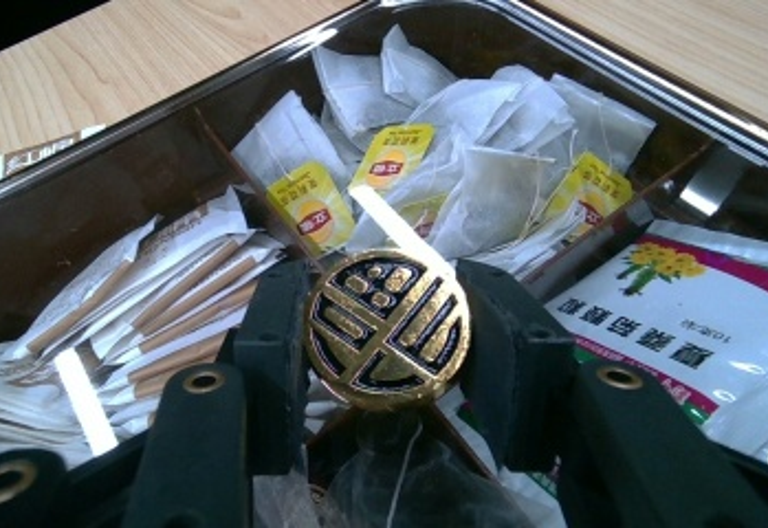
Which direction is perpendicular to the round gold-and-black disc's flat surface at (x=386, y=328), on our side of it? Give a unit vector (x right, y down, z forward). [0.02, -0.51, -0.86]
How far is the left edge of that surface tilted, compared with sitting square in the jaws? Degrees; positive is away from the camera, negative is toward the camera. 4
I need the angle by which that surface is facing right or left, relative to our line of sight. 2° right
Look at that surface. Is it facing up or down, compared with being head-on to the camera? up
